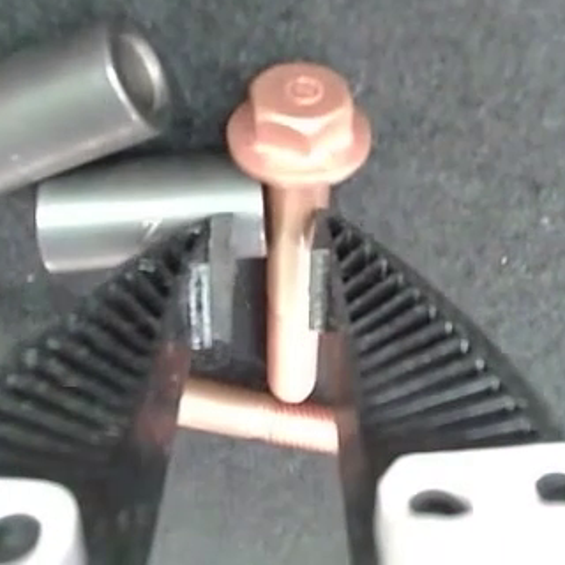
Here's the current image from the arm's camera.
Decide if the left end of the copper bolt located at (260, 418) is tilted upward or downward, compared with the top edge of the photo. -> up
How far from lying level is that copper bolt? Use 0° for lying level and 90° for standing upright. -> 0°
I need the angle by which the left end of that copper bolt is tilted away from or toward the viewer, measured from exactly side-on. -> toward by 4°
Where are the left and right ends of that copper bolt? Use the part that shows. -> (181, 402) and (339, 435)
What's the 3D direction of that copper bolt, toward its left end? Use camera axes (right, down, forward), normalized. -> x=-0.97, y=-0.21, z=-0.07
